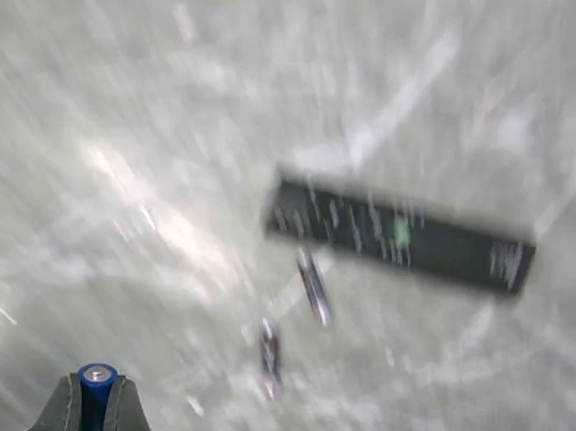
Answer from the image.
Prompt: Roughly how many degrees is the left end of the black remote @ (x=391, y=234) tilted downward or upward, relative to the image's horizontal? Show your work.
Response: Ends: left (x=273, y=200); right (x=529, y=272)
Result: upward by 16°

